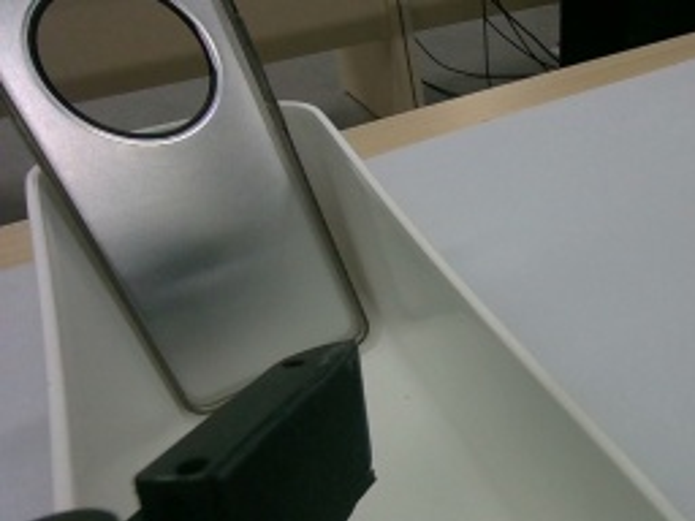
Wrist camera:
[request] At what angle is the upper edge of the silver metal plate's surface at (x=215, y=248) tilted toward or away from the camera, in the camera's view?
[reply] 5° toward the camera
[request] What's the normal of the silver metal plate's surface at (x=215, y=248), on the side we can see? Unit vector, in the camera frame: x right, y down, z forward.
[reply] x=0.24, y=0.11, z=-0.96
